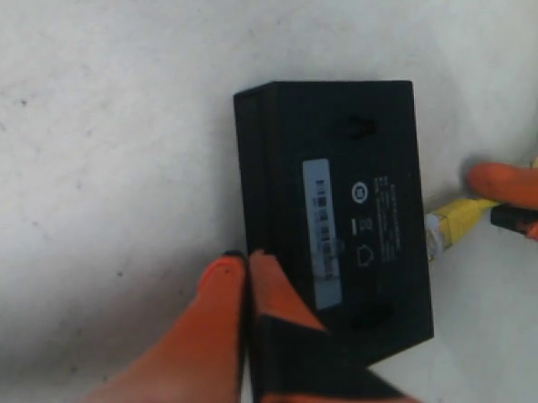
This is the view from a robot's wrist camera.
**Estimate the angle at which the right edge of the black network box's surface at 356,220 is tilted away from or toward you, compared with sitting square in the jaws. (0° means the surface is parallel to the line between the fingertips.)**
30 degrees away.

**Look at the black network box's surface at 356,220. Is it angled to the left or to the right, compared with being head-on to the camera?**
Right.

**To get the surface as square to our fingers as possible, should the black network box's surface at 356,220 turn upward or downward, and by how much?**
Turn it 23 degrees down.

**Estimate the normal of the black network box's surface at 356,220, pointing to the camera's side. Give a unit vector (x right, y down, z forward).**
[0.55, 0.04, -0.84]

